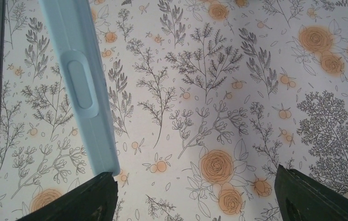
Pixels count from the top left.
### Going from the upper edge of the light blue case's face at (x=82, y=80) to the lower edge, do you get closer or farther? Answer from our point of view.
Farther.

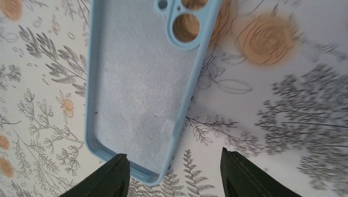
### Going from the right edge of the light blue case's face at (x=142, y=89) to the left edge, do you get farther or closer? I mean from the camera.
Farther.

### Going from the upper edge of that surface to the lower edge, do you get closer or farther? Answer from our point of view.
Farther.

